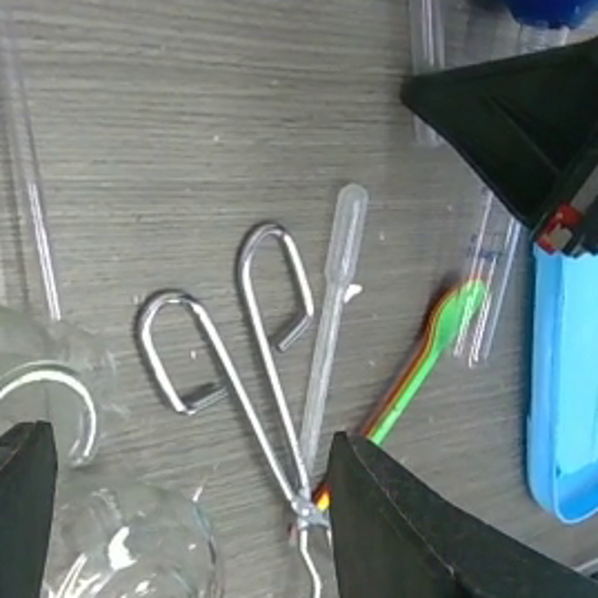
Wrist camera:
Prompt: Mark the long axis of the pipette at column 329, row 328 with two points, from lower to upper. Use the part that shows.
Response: column 303, row 470 and column 355, row 184

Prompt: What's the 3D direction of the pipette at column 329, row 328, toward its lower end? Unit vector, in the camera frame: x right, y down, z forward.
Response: [-0.17, 0.98, 0.13]

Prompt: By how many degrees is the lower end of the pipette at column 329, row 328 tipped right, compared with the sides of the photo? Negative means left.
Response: -10

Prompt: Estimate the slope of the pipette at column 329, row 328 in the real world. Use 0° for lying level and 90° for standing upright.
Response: 1 degree

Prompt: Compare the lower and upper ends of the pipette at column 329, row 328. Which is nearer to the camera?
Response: upper

